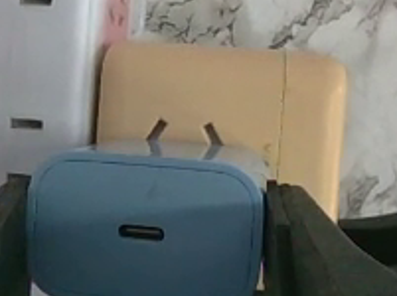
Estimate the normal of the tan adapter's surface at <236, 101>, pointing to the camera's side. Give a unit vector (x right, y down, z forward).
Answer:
x=-0.06, y=0.09, z=-0.99
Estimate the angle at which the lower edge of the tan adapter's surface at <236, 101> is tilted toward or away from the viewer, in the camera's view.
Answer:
Away by 2°.
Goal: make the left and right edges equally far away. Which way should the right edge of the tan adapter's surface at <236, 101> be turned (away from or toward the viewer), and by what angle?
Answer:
Turn it away from the viewer by 1°.
